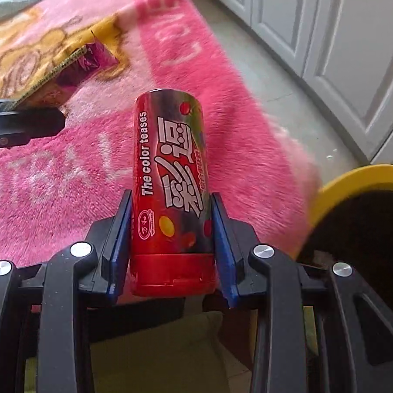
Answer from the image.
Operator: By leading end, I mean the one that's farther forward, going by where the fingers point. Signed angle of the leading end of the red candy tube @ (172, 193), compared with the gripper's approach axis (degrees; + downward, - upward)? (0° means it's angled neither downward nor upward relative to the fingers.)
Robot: -46
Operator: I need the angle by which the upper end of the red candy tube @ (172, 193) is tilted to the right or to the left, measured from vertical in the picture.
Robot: 2° left
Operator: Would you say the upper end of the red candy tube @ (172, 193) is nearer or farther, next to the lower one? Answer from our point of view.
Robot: farther
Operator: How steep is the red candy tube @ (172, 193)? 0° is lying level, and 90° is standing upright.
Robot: 9°
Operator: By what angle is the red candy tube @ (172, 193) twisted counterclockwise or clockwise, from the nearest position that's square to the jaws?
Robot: 2° CCW
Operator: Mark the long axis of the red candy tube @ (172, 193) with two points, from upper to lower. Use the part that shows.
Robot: (169, 89) and (175, 297)
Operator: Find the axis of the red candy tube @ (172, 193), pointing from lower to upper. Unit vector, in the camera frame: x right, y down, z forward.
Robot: x=-0.06, y=-0.96, z=0.27
